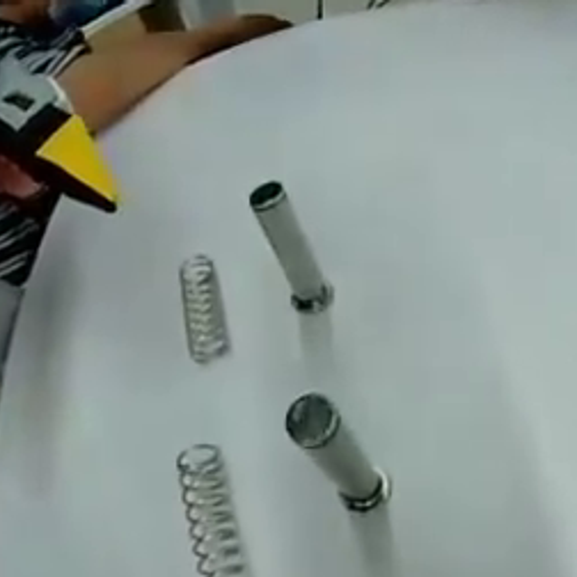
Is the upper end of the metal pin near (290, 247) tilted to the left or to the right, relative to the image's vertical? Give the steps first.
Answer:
Ends: upper (261, 184); lower (320, 310)
Result: Left.
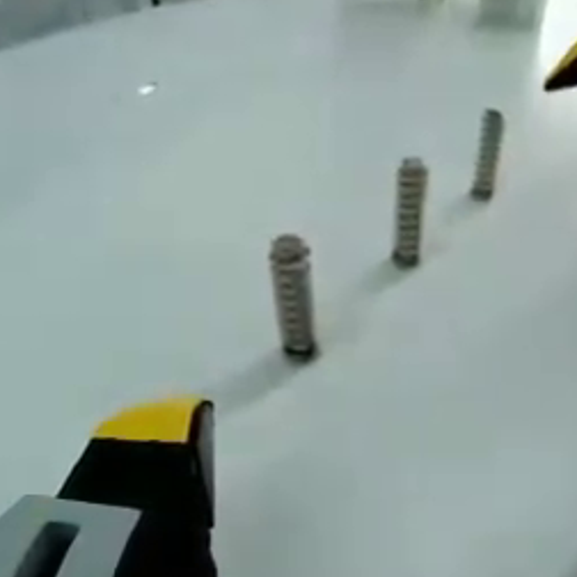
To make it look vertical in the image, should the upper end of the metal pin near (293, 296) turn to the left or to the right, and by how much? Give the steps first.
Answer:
Ends: upper (287, 234); lower (300, 358)
Result: Turn it 6 degrees right.
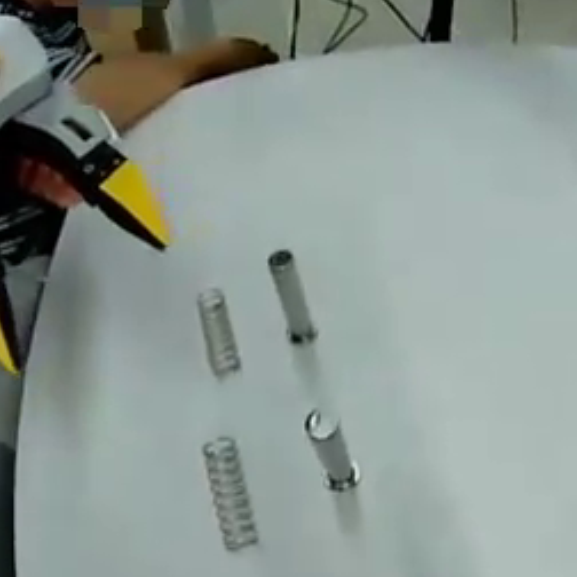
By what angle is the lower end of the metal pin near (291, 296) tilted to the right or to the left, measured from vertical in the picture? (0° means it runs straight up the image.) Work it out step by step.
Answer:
Ends: lower (305, 343); upper (278, 250)
Result: 17 degrees right.
